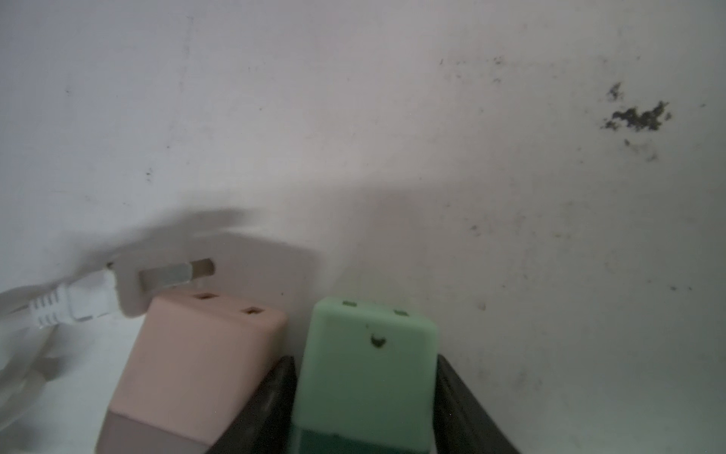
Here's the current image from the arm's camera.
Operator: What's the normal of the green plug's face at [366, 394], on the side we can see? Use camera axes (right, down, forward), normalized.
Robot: x=0.03, y=-0.16, z=-0.99
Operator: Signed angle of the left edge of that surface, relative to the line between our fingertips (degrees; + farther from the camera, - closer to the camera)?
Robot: -1
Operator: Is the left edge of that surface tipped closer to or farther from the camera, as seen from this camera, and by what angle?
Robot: Closer to the camera by 2 degrees
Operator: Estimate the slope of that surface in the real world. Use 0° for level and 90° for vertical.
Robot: 2 degrees
